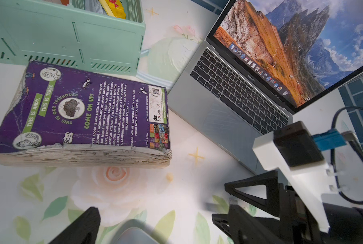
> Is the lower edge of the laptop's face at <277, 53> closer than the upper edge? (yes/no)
no
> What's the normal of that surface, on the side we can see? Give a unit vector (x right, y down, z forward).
x=-0.25, y=0.58, z=-0.78
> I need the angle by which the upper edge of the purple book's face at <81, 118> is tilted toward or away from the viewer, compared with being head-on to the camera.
27 degrees away
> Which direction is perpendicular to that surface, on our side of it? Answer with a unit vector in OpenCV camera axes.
x=0.43, y=-0.43, z=-0.80
